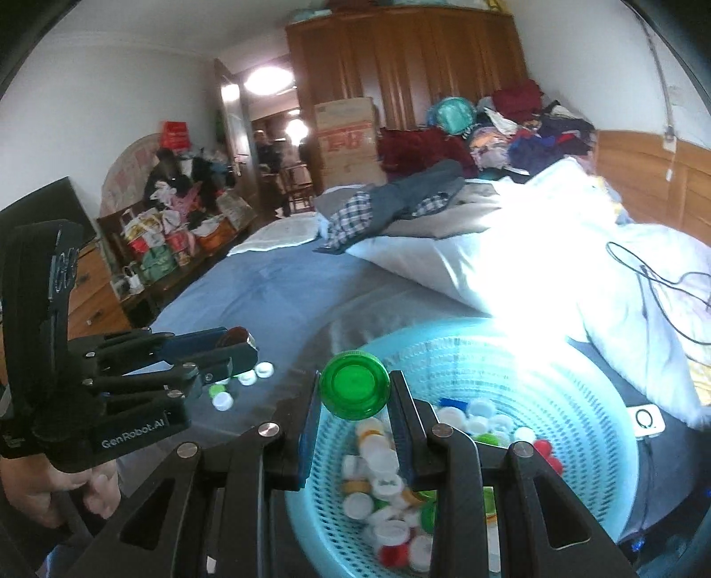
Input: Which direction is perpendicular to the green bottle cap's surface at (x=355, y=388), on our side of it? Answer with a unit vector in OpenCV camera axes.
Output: (-0.09, -0.25, -0.96)
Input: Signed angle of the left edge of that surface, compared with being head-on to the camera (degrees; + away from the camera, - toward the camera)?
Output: 5
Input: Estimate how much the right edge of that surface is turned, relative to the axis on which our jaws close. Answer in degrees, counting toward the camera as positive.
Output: 7
